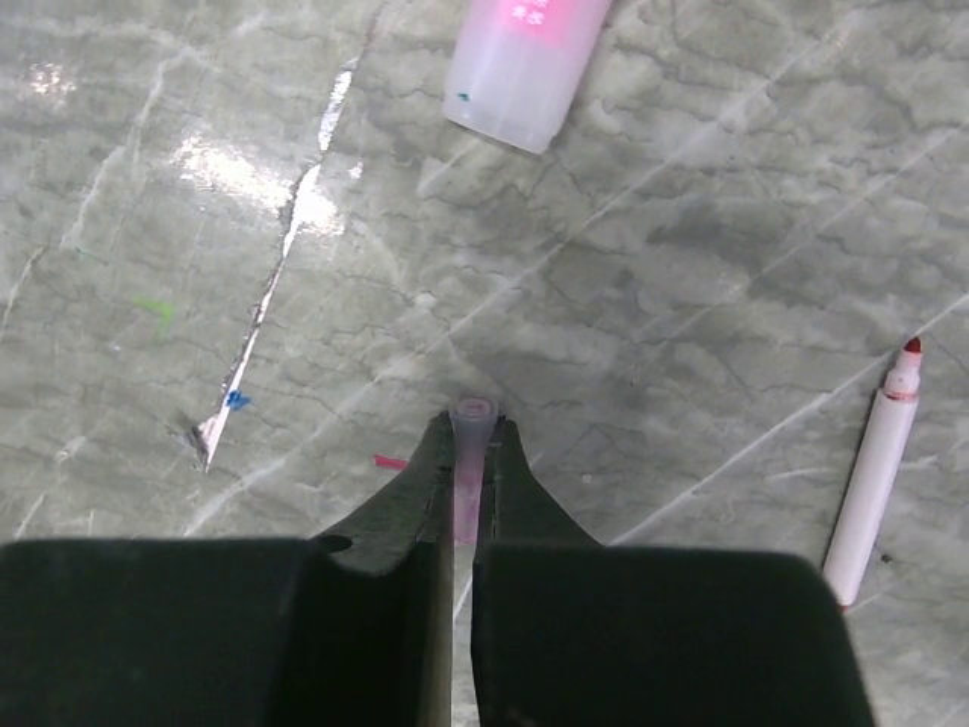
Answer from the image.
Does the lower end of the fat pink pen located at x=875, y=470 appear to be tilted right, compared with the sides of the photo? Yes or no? no
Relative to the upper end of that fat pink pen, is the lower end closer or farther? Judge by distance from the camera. farther
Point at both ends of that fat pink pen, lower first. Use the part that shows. x=833, y=602 and x=916, y=338
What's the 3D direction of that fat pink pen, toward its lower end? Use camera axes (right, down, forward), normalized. [0.00, 0.91, 0.40]
